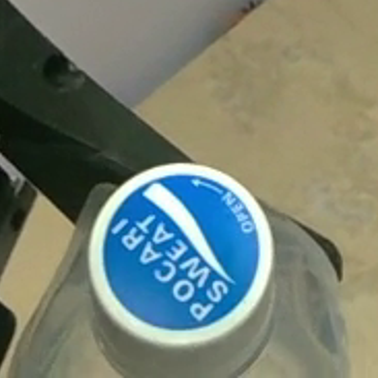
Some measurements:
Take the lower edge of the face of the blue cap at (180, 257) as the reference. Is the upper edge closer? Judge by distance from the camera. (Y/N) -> N
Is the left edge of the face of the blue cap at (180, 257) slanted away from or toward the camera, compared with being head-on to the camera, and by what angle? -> Away by 5 degrees.
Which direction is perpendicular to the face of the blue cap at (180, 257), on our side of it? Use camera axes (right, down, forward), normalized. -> [-0.08, -0.38, -0.92]
